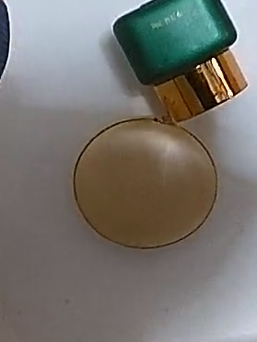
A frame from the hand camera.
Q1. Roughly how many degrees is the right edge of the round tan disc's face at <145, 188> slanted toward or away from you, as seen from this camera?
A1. 0°

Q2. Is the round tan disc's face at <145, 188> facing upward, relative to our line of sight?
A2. no

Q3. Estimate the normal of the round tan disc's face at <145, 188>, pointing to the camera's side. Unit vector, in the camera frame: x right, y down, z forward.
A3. (-0.03, 0.24, -0.97)

